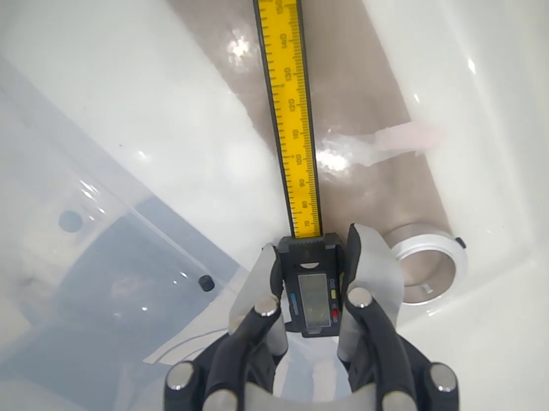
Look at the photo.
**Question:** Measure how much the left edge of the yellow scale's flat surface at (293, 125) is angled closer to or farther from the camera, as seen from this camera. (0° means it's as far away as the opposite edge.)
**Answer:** 3 degrees farther from the camera

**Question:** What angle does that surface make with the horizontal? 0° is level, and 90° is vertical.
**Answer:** 2 degrees

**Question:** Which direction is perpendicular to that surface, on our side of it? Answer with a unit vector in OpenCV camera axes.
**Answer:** (-0.12, 0.39, -0.91)

